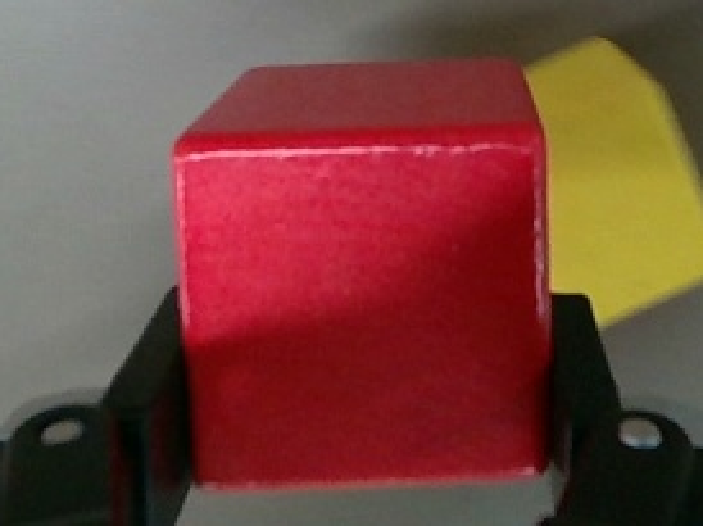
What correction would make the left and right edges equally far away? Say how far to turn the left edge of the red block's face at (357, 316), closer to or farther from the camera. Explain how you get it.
Normal (right, down, forward): [-0.08, 0.35, -0.93]
Result: Turn it closer to the camera by 4°.
